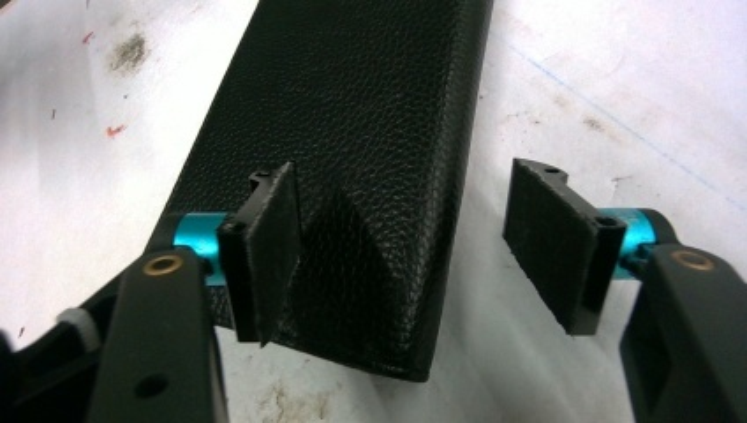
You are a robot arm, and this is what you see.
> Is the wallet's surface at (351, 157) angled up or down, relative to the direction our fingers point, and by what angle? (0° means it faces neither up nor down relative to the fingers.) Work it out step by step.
Normal (right, down, forward): [-0.34, -0.36, -0.87]
Fingers: [-0.01, -0.31, 0.95]
Result: Up by 41 degrees.
